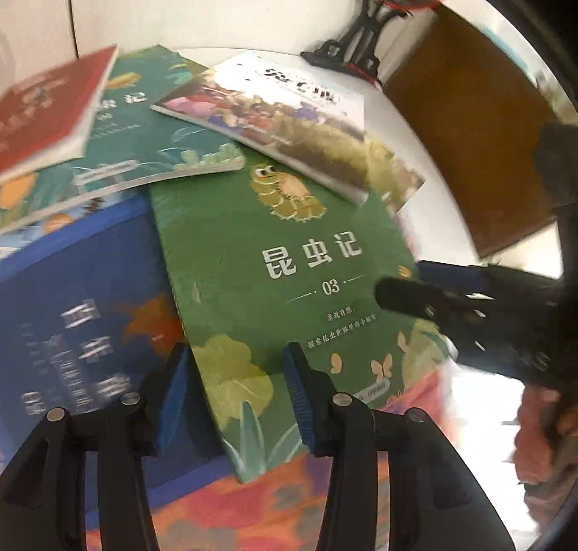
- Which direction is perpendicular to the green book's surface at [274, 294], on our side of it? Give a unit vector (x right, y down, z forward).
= x=0.35, y=-0.34, z=-0.88
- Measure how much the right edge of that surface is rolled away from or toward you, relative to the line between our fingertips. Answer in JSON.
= {"direction": "away", "degrees": 8}
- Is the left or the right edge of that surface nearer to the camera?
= left
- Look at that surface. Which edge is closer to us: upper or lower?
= lower
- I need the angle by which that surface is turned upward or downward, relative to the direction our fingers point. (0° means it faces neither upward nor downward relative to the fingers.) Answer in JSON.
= {"direction": "up", "degrees": 34}
